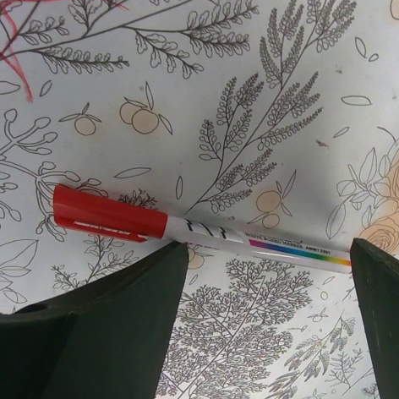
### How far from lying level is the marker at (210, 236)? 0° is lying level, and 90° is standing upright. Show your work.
Ends: right (351, 263); left (49, 206)
Axis, left to right (right, down, forward): x=0.96, y=0.22, z=0.16
Up: x=0.01, y=0.53, z=-0.85
Result: 0 degrees

